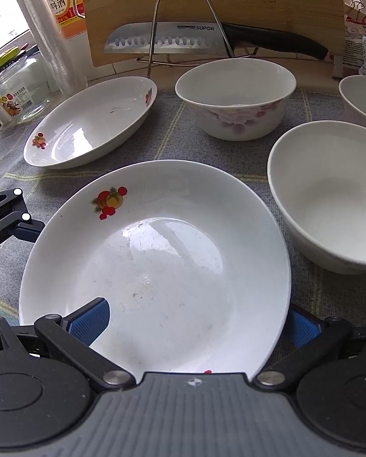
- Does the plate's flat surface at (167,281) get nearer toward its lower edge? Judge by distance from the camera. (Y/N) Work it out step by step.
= Normal (right, down, forward): x=-0.25, y=-0.52, z=-0.82
Result: Y
